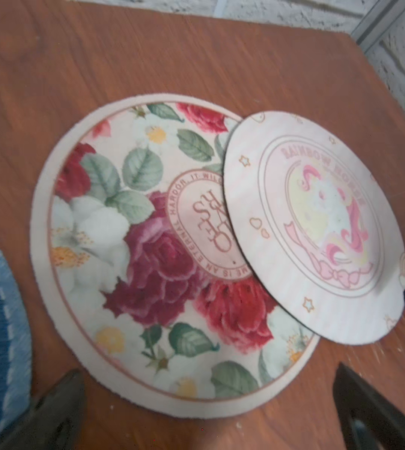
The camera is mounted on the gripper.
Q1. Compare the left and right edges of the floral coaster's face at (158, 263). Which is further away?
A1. Right

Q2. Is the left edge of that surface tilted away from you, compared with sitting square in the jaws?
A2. No

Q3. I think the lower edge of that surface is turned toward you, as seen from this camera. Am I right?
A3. Yes

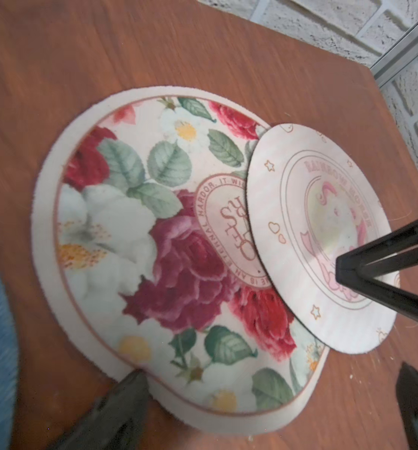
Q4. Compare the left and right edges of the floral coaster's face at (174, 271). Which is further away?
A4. Right

